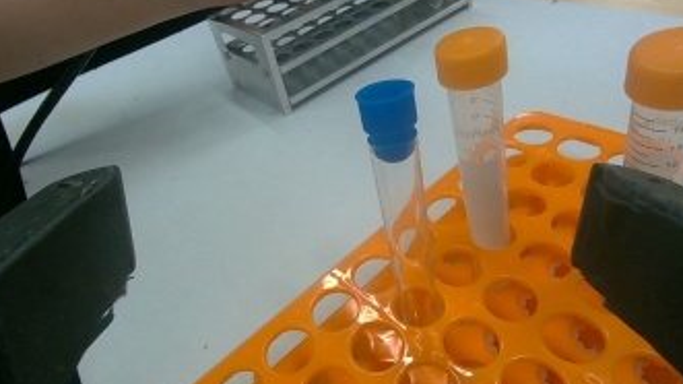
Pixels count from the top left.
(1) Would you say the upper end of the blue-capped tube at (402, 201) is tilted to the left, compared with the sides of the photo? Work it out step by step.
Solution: Ends: upper (383, 81); lower (421, 325)
Result: Yes
